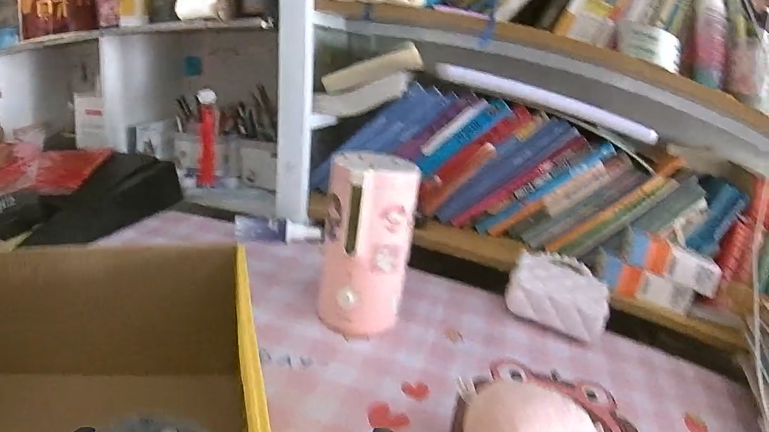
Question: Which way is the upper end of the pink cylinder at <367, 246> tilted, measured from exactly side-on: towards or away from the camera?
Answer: towards

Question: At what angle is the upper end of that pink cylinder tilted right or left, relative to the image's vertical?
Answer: 10° right

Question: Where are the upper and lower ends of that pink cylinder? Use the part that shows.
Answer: <381, 154> and <349, 337>

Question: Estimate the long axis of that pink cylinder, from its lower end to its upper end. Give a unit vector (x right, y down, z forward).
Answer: [0.17, -0.94, -0.30]

